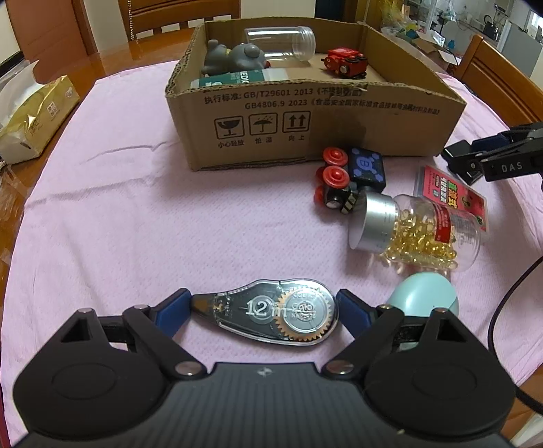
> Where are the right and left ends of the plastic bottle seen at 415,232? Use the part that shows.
479,247 and 350,218
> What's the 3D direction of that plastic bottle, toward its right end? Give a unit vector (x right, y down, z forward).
(0.98, 0.18, -0.12)
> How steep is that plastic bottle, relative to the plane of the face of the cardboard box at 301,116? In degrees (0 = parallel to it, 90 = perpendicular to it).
20°.
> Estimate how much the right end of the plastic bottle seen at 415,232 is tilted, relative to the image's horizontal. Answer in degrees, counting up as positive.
-13
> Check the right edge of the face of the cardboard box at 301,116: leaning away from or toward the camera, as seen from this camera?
Away.
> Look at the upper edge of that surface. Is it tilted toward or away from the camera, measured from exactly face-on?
Toward.
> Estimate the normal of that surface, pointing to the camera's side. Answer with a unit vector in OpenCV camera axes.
(0.13, 0.84, -0.52)
